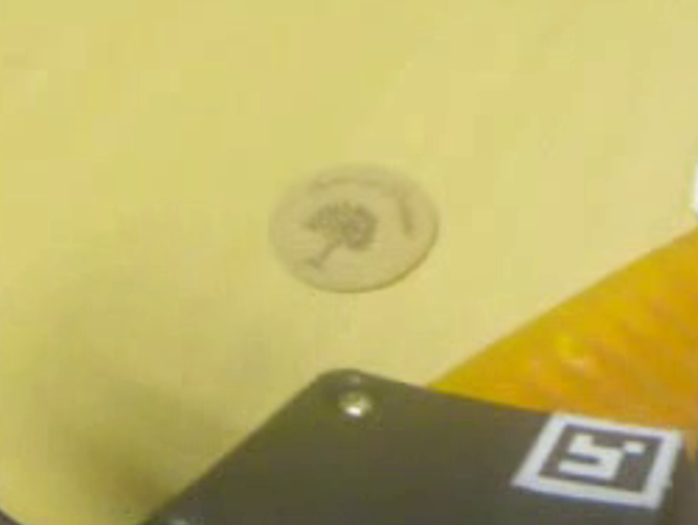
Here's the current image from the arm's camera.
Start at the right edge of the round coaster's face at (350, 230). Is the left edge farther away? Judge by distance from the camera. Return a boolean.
True
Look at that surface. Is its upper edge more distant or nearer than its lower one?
More distant.
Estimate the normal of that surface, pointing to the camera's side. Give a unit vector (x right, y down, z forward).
[-0.33, -0.54, -0.77]
